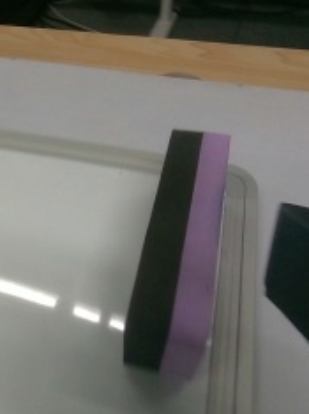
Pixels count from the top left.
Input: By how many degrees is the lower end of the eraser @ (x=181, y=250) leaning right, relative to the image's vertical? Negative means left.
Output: -12
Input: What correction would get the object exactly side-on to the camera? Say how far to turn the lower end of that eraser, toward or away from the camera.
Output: Turn it 37° away from the camera.
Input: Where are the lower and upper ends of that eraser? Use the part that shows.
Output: (x=154, y=372) and (x=205, y=132)
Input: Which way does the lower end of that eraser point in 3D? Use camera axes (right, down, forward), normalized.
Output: x=-0.21, y=0.75, z=-0.63
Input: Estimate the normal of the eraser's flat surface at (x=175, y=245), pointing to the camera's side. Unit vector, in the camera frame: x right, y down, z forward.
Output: x=0.09, y=-0.62, z=-0.78
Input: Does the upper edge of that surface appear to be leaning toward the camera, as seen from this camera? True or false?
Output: False.
